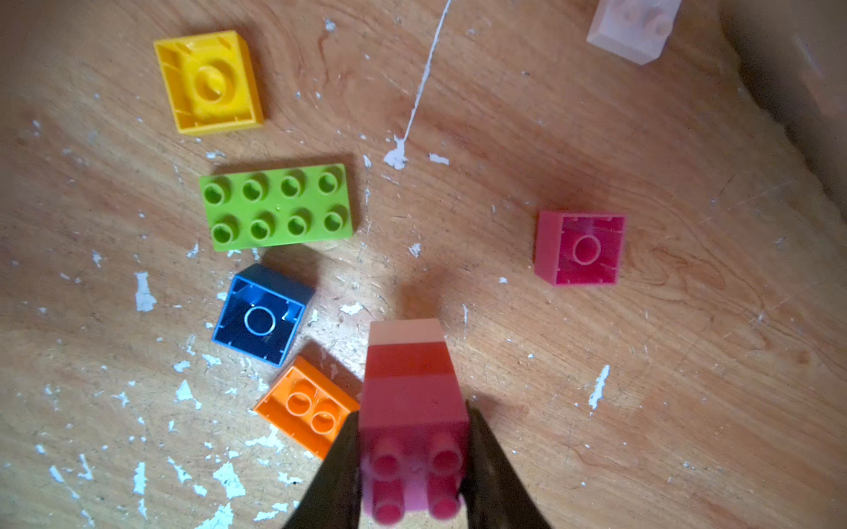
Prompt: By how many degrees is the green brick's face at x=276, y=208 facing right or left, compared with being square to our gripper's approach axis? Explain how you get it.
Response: Normal (right, down, forward): (0.09, 0.23, -0.97)
Fingers: (-0.02, -0.46, 0.89)
Result: right by 4 degrees

